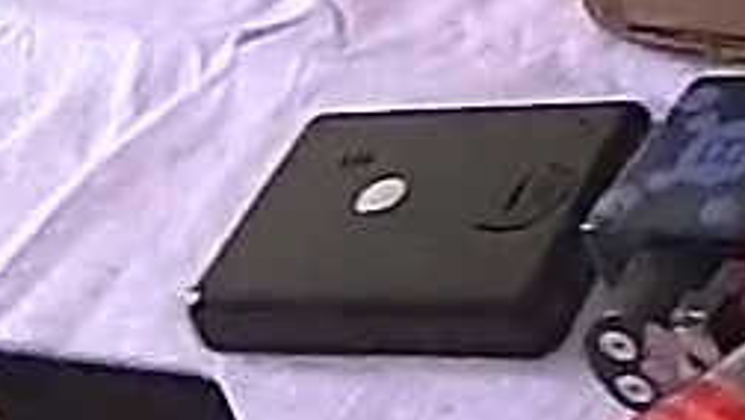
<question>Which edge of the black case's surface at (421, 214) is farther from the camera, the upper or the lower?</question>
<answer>Upper</answer>
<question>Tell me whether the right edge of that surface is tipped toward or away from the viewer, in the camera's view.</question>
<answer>Toward</answer>
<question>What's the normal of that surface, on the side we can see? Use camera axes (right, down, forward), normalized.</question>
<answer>(-0.37, -0.77, -0.52)</answer>
